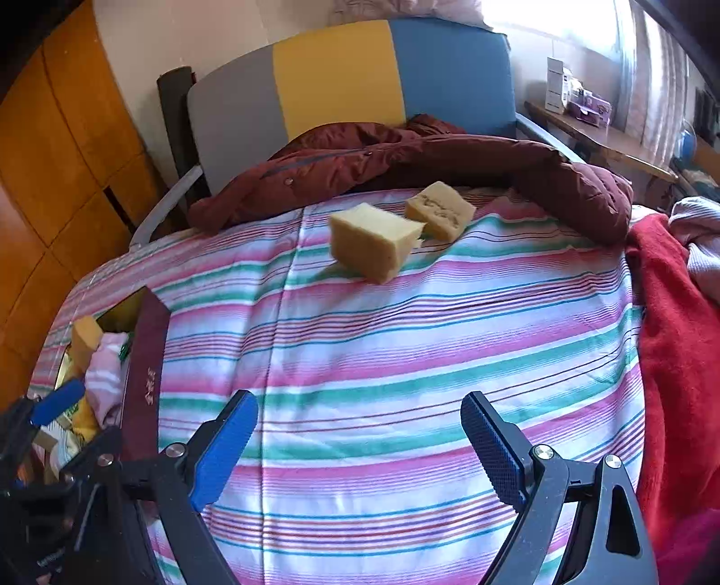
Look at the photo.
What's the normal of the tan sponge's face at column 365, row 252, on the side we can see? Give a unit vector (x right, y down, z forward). x=-0.59, y=0.60, z=-0.54
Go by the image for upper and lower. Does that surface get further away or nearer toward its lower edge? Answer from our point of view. Further away
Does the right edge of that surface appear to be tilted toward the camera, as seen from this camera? Yes
